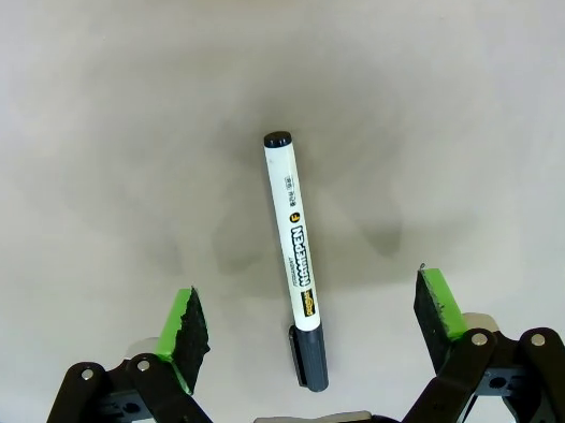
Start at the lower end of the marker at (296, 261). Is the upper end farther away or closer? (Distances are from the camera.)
Closer.
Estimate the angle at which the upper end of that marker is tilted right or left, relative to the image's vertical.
Left by 9 deg.
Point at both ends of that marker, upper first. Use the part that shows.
(276, 131) and (316, 391)
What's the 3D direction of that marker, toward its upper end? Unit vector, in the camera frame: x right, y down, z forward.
x=-0.14, y=-0.88, z=-0.45
